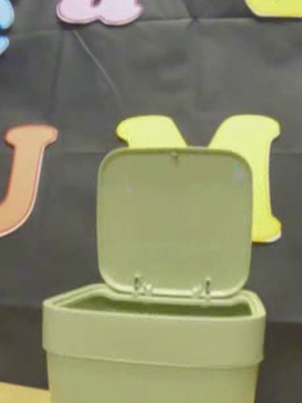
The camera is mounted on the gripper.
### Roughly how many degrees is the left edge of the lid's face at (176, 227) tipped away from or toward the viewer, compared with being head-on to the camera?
7° away

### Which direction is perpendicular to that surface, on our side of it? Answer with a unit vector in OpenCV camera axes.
x=-0.17, y=-0.02, z=-0.98

